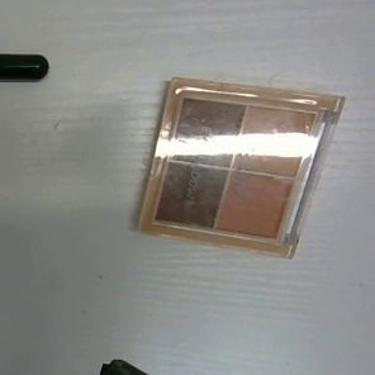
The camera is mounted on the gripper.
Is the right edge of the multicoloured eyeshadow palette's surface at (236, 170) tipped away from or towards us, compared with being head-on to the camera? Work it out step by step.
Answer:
Normal (right, down, forward): x=0.16, y=0.05, z=-0.99
Result: away
